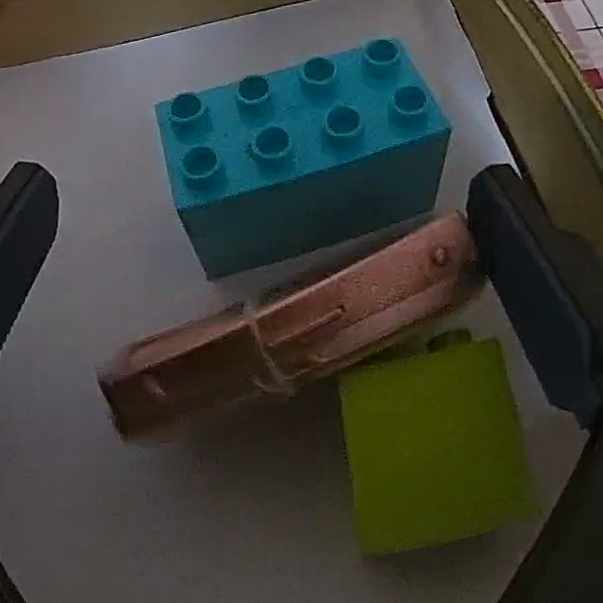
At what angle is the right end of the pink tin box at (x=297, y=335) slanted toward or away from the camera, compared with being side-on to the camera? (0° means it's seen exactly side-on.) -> away from the camera by 3 degrees
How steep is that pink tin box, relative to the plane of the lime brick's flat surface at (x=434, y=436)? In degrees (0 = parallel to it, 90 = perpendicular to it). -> 1 degree
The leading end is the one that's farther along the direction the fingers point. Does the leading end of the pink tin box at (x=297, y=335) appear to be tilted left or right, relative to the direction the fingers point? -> right
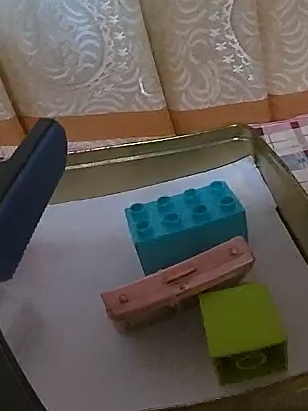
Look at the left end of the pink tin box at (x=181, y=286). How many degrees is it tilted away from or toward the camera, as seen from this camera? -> toward the camera by 8 degrees
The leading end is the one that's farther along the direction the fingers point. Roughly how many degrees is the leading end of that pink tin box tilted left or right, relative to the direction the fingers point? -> right by 61 degrees
